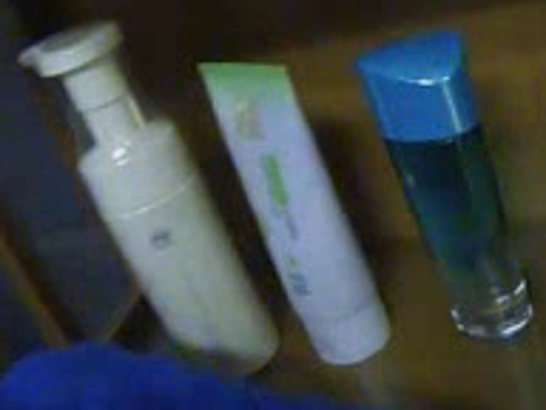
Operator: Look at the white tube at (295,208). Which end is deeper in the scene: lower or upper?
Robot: the lower end
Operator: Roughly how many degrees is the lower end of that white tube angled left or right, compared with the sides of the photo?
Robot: right by 22 degrees
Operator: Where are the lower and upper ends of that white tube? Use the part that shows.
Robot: (360,359) and (237,54)
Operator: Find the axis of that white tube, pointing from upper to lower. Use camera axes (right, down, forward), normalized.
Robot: (0.33, 0.88, 0.33)
